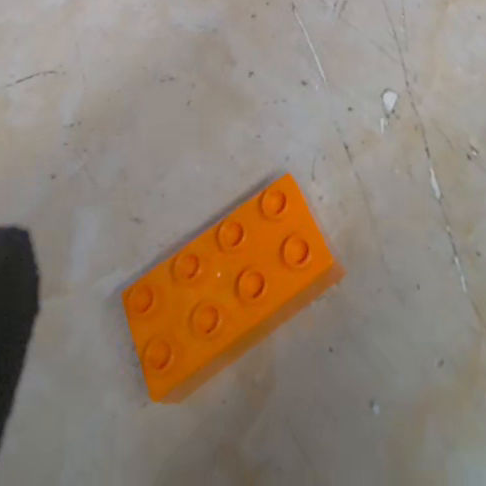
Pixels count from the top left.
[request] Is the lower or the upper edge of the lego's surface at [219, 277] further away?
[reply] The upper edge
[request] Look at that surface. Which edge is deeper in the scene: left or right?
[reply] The left edge
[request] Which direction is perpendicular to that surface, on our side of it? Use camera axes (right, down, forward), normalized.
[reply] [-0.31, -0.17, -0.94]
